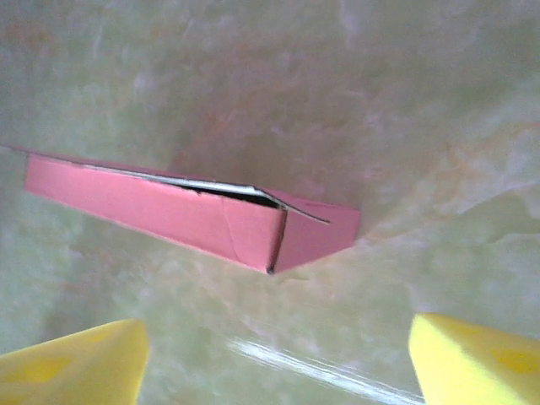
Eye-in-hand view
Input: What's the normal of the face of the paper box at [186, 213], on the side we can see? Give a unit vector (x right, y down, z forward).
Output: [-0.47, 0.00, -0.89]
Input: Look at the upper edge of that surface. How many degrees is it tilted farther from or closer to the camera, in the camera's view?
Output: Closer to the camera by 2 degrees
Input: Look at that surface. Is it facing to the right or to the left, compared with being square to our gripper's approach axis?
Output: To the left
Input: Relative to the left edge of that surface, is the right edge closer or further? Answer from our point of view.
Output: Closer
